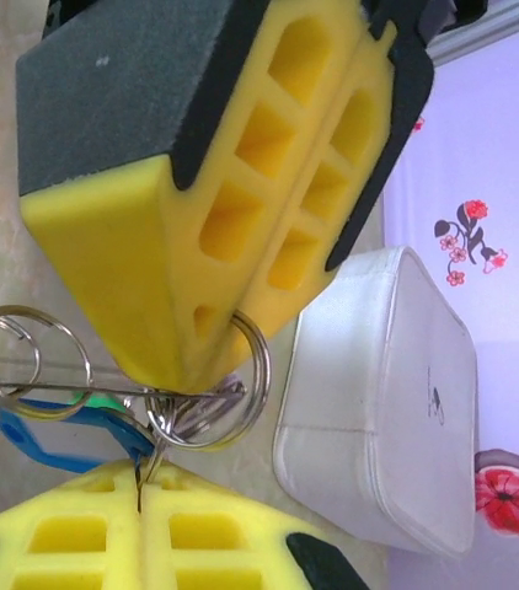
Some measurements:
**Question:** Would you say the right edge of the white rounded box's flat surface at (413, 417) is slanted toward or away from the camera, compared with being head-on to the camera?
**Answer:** Away.

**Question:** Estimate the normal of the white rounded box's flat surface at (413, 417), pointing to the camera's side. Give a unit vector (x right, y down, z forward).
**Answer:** (0.81, -0.14, -0.57)

